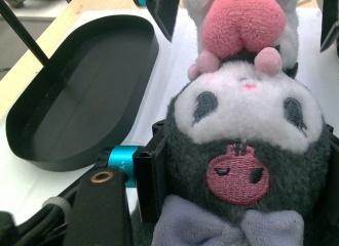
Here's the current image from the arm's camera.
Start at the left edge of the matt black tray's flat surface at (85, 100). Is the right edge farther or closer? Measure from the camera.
Closer.
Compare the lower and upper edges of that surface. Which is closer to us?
Lower.
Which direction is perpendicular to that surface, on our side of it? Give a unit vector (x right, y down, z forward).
[-0.21, -0.56, -0.80]
